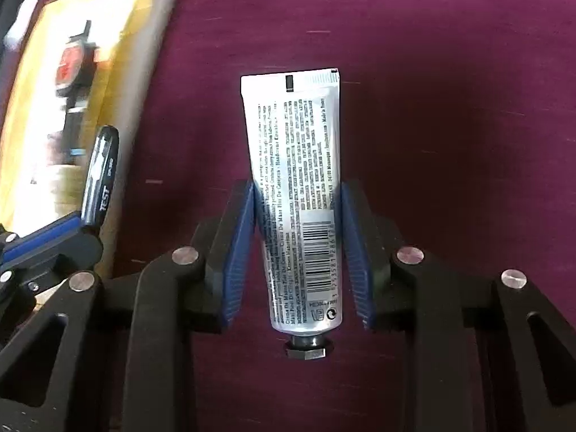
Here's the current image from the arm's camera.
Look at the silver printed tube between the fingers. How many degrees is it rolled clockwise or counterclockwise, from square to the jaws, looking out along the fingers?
CCW by 6°
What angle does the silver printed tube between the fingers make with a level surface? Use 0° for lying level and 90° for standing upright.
13°
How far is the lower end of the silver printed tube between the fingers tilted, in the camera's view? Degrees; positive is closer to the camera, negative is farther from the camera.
-12
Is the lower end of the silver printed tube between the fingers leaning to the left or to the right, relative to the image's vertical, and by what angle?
Right by 5°
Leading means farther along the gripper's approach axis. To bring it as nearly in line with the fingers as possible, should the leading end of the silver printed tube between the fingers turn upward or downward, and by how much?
Turn it down by 68°
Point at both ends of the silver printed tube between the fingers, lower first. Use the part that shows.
(309, 338) and (284, 71)
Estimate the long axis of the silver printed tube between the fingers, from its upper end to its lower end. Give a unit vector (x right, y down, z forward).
(0.09, 0.98, 0.20)
